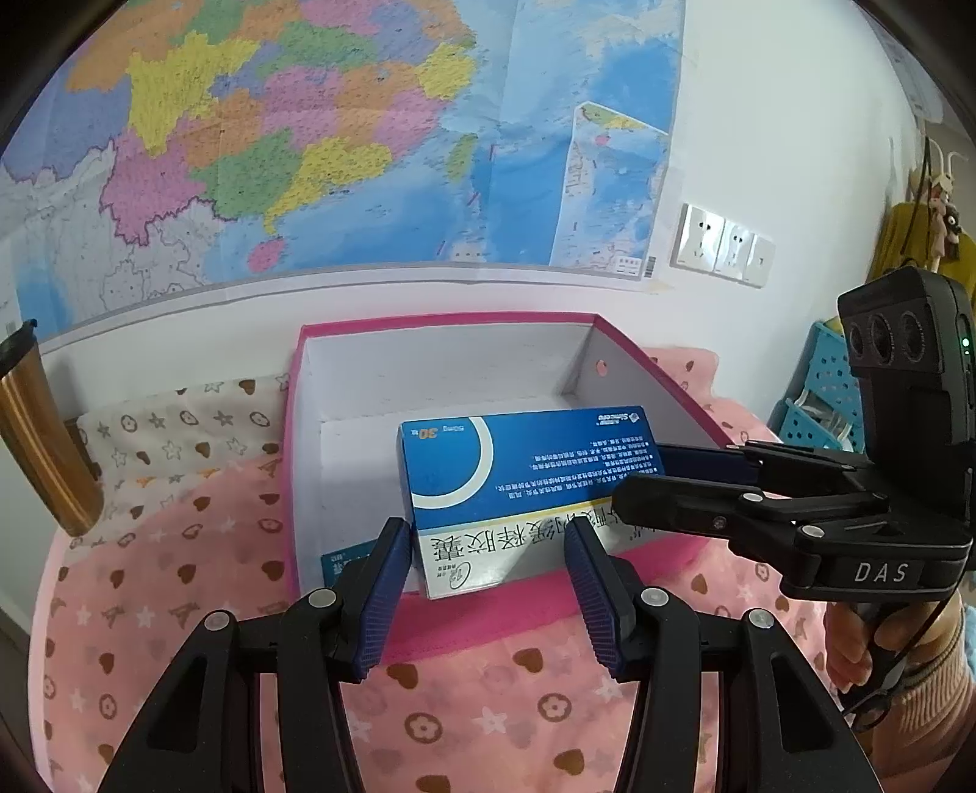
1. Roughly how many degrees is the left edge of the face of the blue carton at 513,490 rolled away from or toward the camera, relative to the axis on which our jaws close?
Toward by 14 degrees
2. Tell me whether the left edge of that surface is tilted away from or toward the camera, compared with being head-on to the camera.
Toward
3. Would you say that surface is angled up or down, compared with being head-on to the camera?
Up
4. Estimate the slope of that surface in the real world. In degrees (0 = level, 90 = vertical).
23 degrees
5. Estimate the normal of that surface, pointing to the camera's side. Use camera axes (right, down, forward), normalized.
[0.25, -0.54, -0.80]
